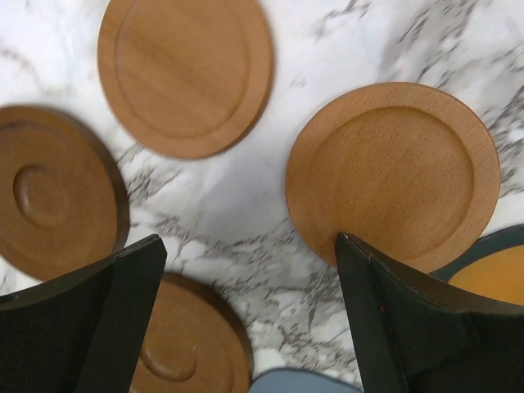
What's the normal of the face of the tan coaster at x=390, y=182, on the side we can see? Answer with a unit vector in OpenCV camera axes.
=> (-0.24, 0.24, -0.94)
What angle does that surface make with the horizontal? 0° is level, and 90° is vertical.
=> 1 deg
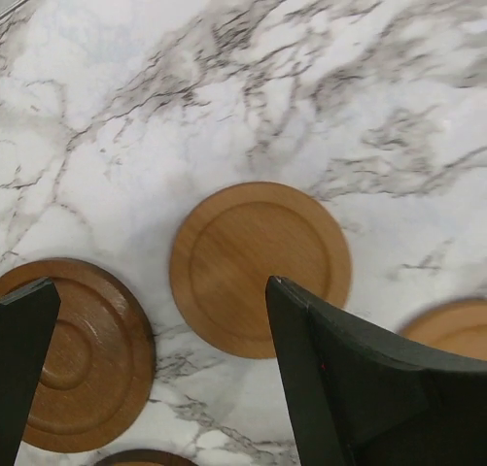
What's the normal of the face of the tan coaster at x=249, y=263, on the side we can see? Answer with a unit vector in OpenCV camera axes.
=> (0.00, 0.06, -1.00)
